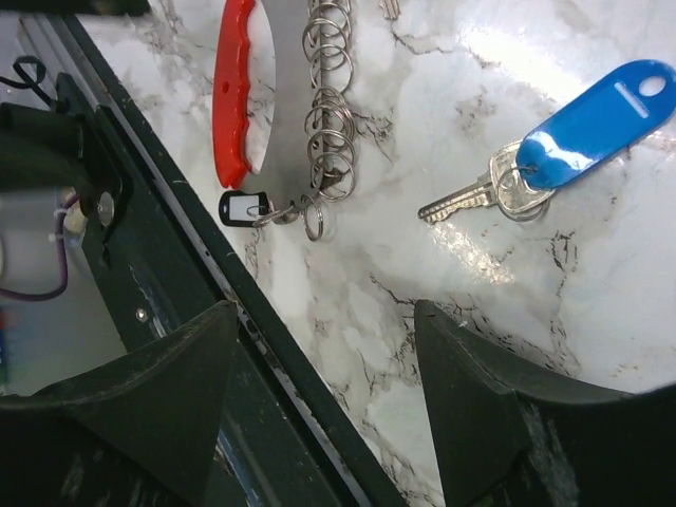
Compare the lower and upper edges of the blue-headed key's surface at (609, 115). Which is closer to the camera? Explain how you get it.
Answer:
Normal (right, down, forward): x=-0.56, y=-0.09, z=-0.82
Result: The lower edge.
